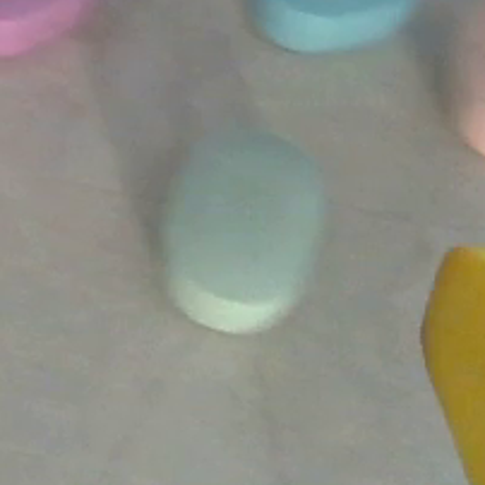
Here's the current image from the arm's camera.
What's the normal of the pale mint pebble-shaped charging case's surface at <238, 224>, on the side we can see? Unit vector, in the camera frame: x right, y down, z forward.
x=0.17, y=-0.49, z=-0.85
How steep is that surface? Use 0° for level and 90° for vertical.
2°.
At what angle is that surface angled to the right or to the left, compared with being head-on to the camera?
Right by 11°.
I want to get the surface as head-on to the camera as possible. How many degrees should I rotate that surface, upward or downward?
Turn it down by 31°.
